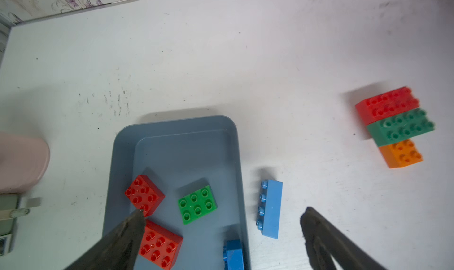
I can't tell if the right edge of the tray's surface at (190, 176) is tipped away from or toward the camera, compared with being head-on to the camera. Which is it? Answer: toward
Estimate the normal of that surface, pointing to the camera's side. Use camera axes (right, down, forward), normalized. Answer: [-0.08, -0.24, -0.97]
